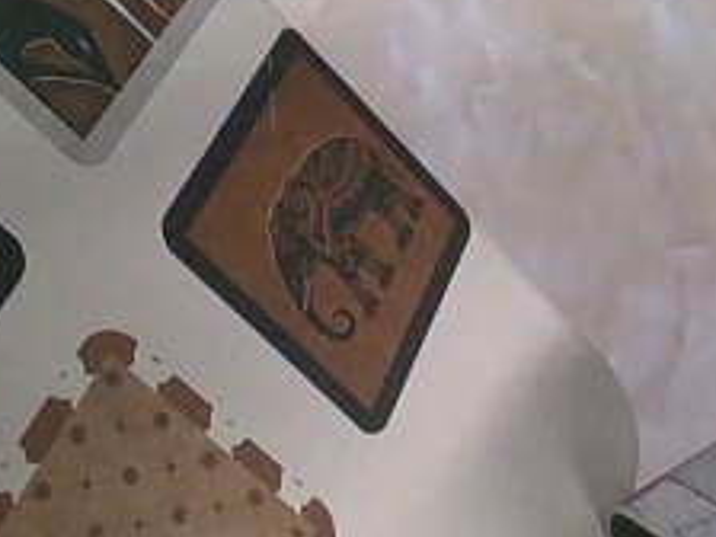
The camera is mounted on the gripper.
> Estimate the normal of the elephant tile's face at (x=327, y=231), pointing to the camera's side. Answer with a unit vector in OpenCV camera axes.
x=0.66, y=-0.28, z=-0.70
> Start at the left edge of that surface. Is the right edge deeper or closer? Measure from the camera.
Deeper.
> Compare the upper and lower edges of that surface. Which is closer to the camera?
Lower.
